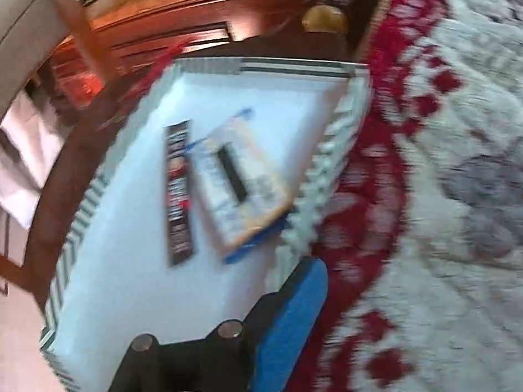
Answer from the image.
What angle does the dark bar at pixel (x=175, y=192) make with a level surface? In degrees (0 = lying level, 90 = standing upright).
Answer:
1°.
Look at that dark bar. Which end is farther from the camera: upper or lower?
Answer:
The upper end.
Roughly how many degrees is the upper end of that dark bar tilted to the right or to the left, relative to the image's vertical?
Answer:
2° to the left.
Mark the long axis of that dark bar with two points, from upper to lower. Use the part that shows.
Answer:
(x=176, y=120) and (x=182, y=264)
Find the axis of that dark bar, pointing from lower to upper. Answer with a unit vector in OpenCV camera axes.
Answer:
x=-0.19, y=-0.80, z=0.57
